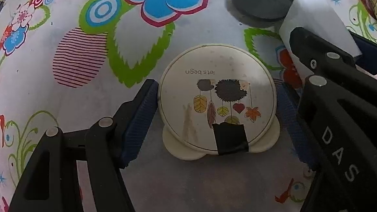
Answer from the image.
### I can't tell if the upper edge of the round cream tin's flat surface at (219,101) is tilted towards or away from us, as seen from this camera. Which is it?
away from us

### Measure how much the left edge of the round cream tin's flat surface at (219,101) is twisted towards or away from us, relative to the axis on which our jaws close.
towards us by 4 deg

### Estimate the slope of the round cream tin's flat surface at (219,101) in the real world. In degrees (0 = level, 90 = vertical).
1 deg

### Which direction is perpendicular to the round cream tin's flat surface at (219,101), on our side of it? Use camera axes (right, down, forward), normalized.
[-0.04, -0.27, -0.96]

